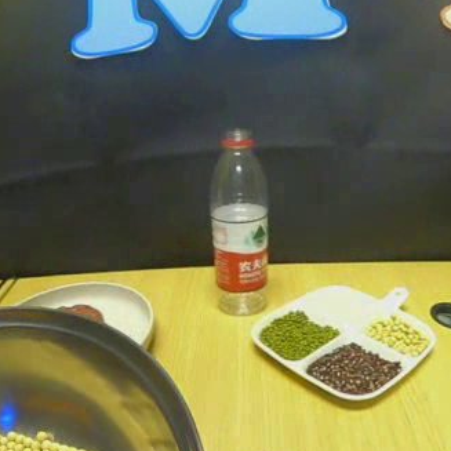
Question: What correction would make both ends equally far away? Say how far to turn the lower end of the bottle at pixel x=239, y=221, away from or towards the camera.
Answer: Turn it 11 deg towards the camera.

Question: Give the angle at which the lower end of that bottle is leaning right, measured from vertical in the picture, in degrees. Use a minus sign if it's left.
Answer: 1

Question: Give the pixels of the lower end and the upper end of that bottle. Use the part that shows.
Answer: x=241, y=314 and x=237, y=128

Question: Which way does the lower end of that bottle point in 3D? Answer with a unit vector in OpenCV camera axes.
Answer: [0.03, 0.98, 0.19]

